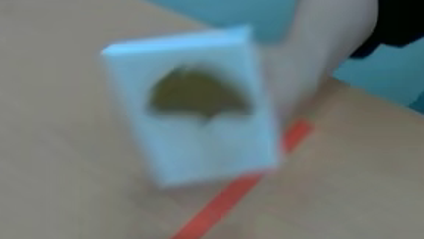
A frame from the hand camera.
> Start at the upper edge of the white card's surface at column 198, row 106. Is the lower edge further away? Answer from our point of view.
yes
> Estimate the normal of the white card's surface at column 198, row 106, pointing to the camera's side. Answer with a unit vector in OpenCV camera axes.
[-0.07, 0.49, -0.87]
